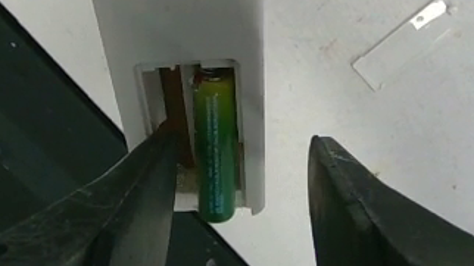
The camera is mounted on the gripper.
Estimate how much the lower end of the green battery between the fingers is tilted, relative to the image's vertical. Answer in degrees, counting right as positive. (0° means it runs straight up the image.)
1

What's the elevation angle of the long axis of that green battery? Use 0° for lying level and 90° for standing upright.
4 degrees

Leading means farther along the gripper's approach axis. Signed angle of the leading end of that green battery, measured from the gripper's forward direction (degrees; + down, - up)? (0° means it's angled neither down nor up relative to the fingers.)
-73

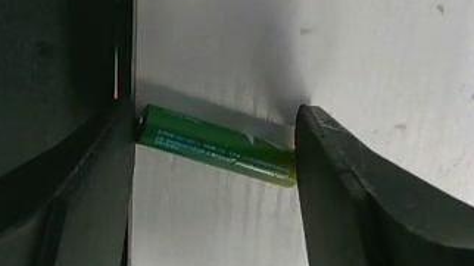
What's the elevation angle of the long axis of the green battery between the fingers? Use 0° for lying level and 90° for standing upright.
0 degrees

